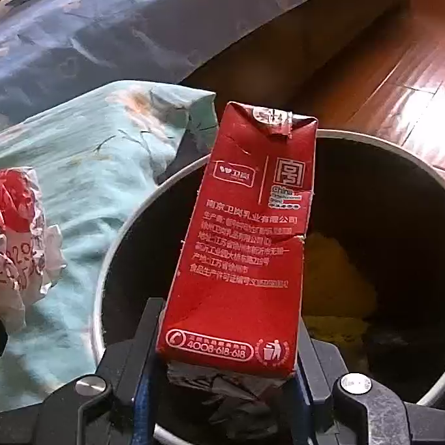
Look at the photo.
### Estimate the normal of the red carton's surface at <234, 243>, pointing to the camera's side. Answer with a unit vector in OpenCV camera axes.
x=0.09, y=-0.51, z=-0.86

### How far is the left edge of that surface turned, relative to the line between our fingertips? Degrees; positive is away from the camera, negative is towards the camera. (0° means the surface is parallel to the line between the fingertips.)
-4

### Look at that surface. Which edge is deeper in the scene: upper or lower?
the upper edge

